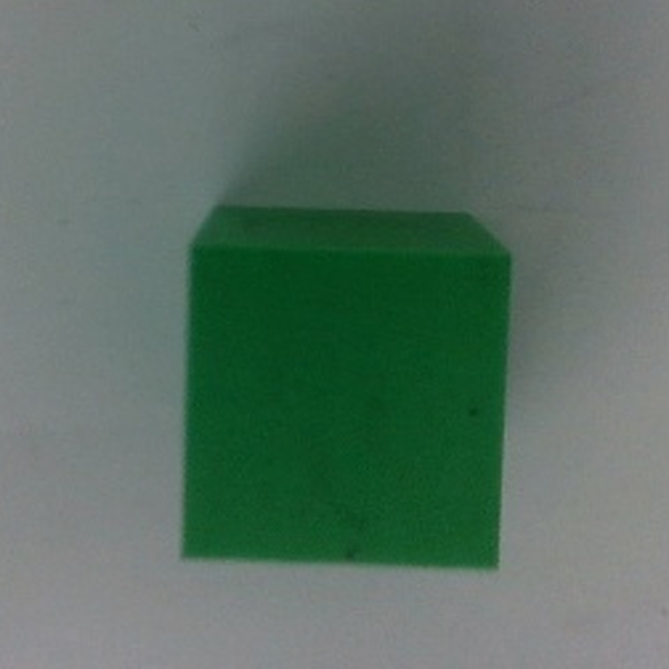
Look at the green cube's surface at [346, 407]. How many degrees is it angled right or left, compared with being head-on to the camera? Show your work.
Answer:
Normal (right, down, forward): (0.04, 0.21, -0.98)
Result: 3° right
